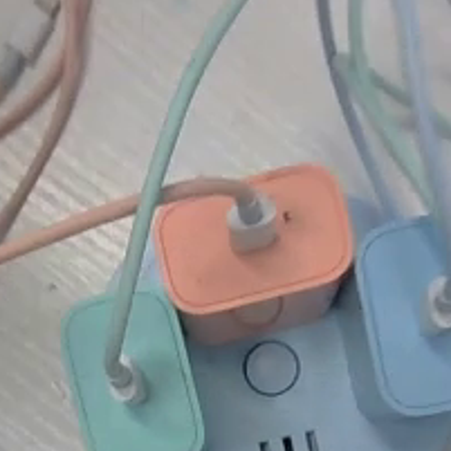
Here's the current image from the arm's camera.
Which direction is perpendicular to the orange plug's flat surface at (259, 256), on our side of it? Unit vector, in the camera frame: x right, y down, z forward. x=-0.03, y=-0.23, z=-0.97
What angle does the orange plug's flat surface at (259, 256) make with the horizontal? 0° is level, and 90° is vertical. 1°
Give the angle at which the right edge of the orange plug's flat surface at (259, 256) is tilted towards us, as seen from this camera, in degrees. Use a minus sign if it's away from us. 0
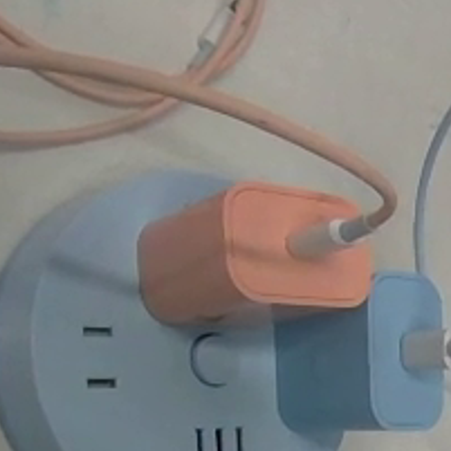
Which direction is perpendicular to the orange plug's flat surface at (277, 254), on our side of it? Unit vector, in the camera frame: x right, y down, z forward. x=0.52, y=-0.18, z=-0.84
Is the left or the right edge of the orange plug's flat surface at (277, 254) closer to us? Left
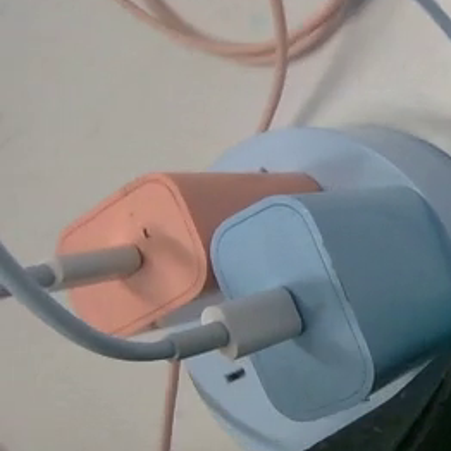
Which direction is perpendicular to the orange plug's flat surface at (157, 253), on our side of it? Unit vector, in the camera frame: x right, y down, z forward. x=-0.72, y=0.08, z=-0.69
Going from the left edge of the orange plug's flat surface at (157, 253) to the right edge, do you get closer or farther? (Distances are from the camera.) Closer
